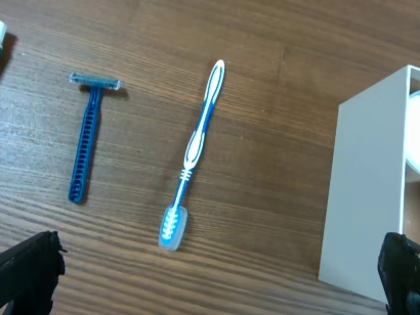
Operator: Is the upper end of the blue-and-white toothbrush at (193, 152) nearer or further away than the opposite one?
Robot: Further away.
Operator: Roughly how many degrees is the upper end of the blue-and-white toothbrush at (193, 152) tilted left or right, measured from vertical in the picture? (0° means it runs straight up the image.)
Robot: Right by 17 deg.
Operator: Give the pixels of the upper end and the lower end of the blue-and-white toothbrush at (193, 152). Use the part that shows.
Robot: (221, 60) and (164, 248)
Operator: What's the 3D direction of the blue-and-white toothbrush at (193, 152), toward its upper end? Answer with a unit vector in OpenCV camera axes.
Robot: (0.25, -0.91, 0.33)
